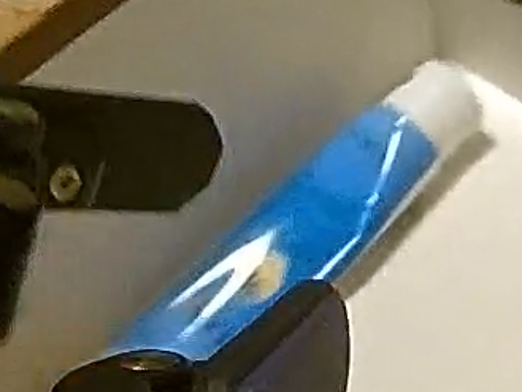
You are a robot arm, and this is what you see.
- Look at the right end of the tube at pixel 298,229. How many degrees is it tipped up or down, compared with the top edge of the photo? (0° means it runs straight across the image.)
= 40° up
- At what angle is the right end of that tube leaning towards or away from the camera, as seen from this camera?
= 3° towards
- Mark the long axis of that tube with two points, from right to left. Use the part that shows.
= 470,86 and 129,372
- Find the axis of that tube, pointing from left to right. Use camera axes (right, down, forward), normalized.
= x=0.77, y=-0.64, z=-0.05
